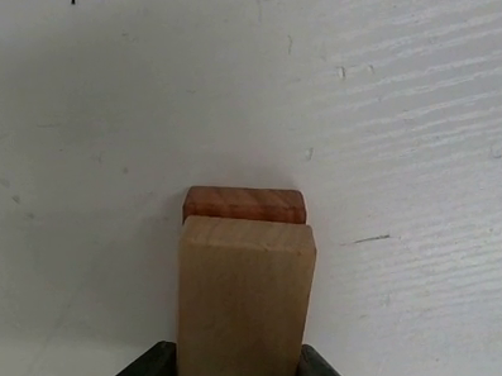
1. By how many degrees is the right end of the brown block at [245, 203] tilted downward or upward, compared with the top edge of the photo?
3° down.
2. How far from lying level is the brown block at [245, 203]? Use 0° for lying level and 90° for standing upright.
0°.
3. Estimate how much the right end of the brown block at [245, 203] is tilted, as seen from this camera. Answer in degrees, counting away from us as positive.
-1
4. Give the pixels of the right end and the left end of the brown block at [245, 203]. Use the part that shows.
[306, 206] and [184, 200]
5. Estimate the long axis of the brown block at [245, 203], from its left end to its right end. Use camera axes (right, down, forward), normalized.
x=1.00, y=0.05, z=0.00
